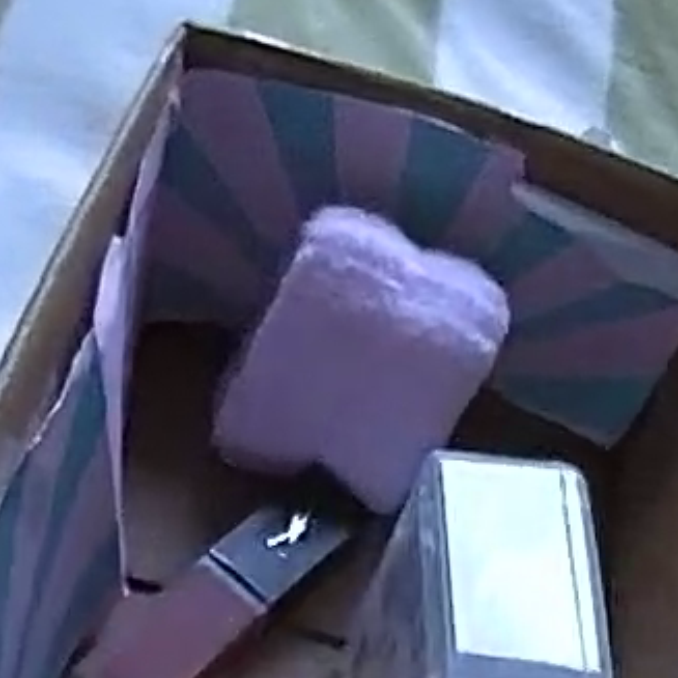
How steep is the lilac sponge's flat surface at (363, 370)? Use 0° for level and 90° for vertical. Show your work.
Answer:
Normal (right, down, forward): [-0.12, 0.47, -0.88]
Up: [0.29, -0.58, -0.76]
Result: 69 deg
